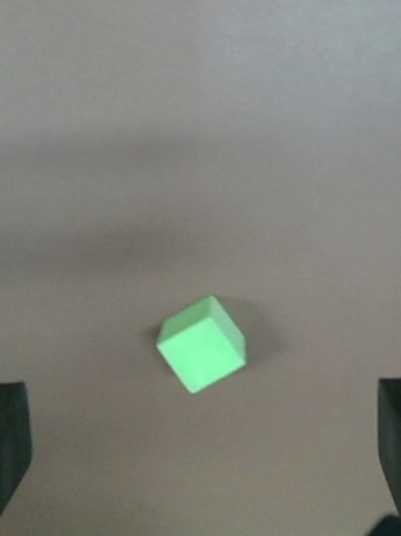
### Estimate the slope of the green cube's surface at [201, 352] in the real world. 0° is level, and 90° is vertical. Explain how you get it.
Normal (right, down, forward): (-0.07, 0.31, -0.95)
Up: (-0.07, 0.32, -0.94)
Result: 0°

